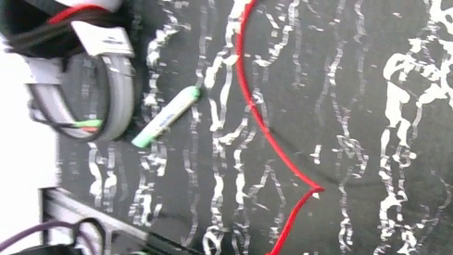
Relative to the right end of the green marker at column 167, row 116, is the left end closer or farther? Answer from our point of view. Farther.
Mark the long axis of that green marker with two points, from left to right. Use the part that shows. column 135, row 146 and column 197, row 87
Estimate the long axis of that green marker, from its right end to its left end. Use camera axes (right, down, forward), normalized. x=-0.56, y=0.48, z=0.67
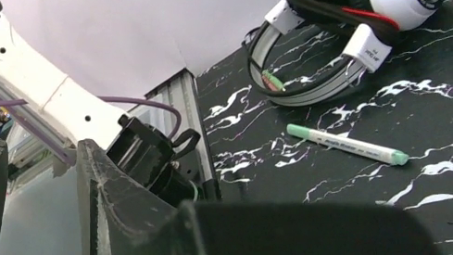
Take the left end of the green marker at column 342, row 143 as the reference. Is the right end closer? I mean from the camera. Yep.
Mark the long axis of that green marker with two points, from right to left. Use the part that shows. column 407, row 161 and column 287, row 128
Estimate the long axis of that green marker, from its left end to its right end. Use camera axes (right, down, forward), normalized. x=0.60, y=0.20, z=-0.77
